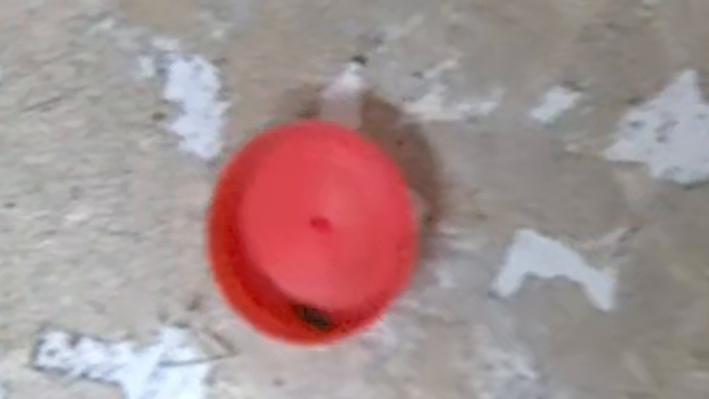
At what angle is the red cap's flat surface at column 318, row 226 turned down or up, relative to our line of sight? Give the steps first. Normal (right, down, forward): x=-0.15, y=0.05, z=-0.99
Result: 4° down.
